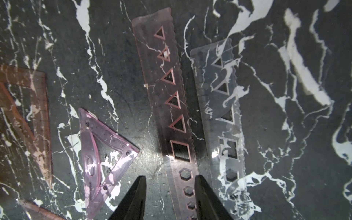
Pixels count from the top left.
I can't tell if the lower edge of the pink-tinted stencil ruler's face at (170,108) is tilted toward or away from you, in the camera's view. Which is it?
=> away
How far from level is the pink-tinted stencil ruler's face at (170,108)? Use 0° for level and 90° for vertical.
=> 0 degrees
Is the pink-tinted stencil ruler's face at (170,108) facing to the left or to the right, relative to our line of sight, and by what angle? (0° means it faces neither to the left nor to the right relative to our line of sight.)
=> left by 6 degrees
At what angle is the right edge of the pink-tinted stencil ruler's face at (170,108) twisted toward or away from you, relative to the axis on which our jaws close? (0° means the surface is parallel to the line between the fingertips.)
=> toward by 6 degrees
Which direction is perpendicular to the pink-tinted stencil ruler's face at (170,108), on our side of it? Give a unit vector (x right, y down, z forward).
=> x=-0.07, y=0.22, z=-0.97
